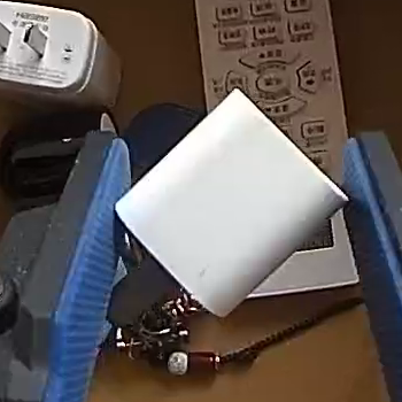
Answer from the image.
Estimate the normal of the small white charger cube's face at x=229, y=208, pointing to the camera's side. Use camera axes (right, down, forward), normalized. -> (-0.16, 0.01, -0.99)
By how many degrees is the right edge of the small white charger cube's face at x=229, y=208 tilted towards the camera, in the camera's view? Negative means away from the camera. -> 7
